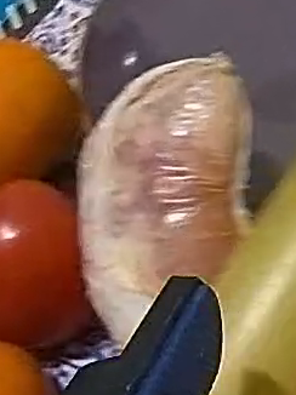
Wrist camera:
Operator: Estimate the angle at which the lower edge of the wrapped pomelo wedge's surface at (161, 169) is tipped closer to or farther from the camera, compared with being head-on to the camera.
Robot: closer by 16°
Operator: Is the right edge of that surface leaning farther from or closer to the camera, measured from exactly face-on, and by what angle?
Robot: closer by 5°
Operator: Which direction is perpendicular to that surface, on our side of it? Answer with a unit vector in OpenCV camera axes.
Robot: (-0.11, -0.23, -0.97)
